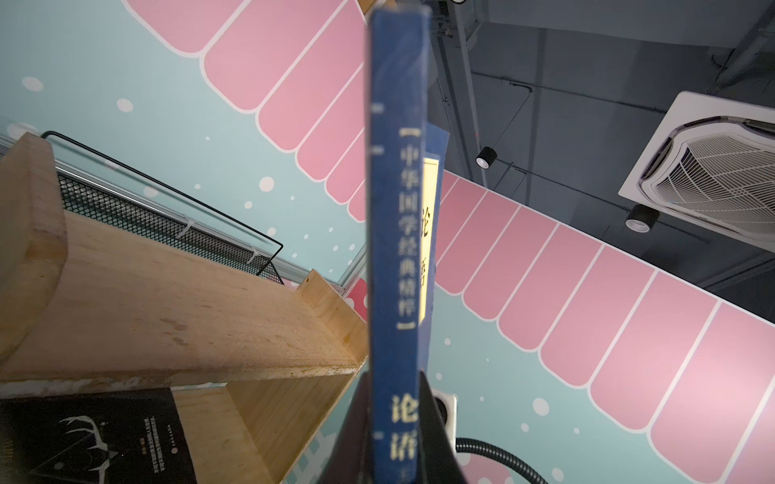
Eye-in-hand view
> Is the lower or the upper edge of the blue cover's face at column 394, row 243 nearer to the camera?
The upper edge.
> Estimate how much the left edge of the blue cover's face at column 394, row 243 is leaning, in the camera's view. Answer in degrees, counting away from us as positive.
-5
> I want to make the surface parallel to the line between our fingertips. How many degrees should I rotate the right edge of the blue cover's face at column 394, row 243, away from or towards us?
Turn it 3 degrees towards us.
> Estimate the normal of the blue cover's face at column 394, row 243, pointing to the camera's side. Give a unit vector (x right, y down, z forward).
(0.05, 0.24, -0.97)
